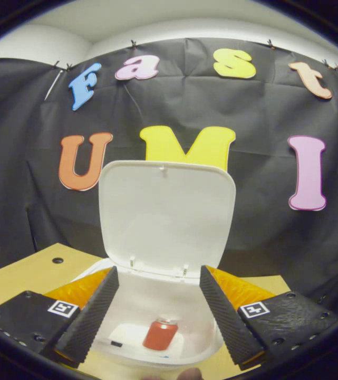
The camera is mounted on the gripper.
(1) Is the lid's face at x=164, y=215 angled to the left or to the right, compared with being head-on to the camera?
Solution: Left.
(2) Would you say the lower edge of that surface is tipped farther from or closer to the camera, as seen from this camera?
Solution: Farther.
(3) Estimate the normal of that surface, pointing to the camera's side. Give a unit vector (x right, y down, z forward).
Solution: (-0.18, 0.14, -0.97)
